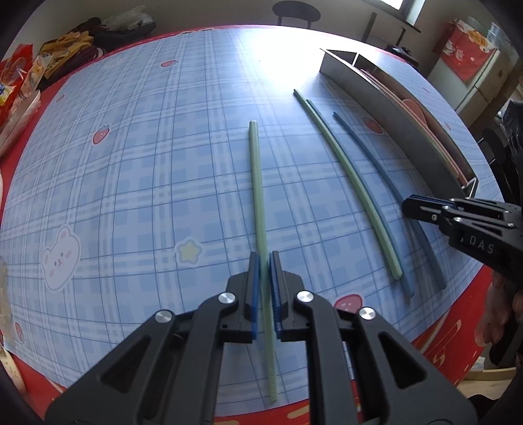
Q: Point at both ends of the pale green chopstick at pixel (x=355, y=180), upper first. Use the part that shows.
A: (x=294, y=90) and (x=399, y=279)
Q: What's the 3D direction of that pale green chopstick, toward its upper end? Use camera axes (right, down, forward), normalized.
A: [-0.32, -0.88, 0.35]
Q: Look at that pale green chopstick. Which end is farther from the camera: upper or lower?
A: The upper end
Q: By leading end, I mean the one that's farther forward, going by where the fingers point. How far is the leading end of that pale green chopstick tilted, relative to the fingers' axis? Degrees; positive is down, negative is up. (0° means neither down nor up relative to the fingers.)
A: -52
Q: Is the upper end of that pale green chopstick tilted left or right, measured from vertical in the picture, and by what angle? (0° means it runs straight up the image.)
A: 29° left
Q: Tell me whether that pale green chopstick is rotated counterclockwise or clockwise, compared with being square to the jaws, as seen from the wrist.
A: Counterclockwise
